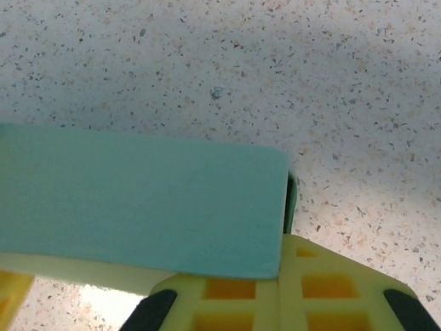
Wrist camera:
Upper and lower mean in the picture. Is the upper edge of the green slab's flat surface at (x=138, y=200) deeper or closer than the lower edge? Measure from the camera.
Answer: deeper
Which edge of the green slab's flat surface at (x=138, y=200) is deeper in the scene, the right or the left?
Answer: left
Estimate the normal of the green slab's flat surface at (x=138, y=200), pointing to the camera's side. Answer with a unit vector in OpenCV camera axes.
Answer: [-0.11, -0.62, -0.78]
